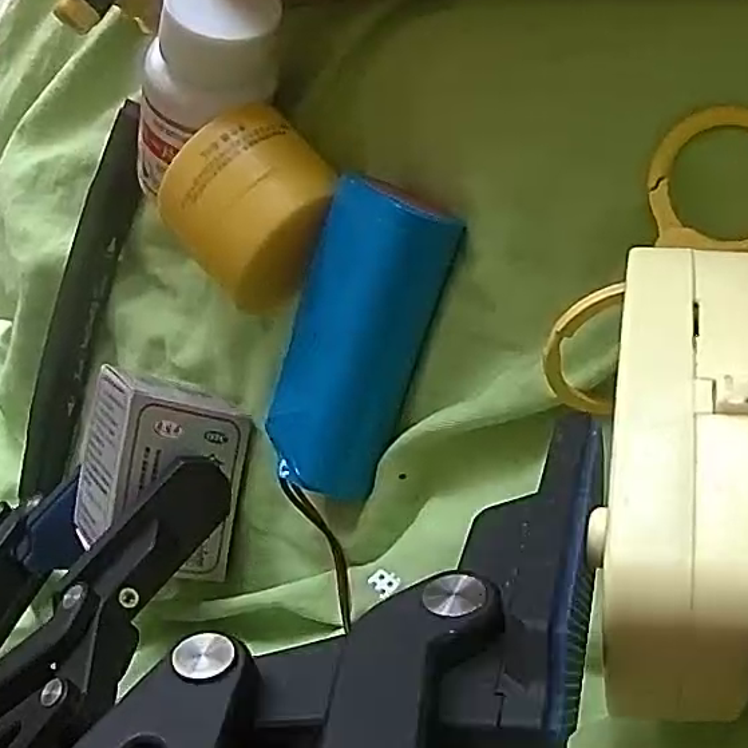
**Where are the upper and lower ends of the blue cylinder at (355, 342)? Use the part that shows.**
(403, 192) and (313, 493)

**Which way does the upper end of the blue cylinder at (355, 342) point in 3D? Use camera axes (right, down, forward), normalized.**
x=0.28, y=-0.90, z=-0.33

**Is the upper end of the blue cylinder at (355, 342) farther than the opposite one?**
No

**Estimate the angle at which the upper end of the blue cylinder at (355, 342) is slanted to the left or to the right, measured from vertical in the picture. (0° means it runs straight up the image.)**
17° right

